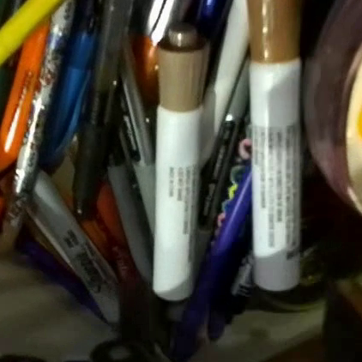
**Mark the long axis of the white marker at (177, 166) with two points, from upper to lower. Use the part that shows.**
(184, 24) and (170, 300)

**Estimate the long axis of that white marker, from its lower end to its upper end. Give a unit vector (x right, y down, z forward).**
x=0.04, y=-0.86, z=-0.51

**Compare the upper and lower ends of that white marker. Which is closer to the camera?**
The upper end.

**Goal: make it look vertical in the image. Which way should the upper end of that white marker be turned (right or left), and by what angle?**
Turn it 3° left.

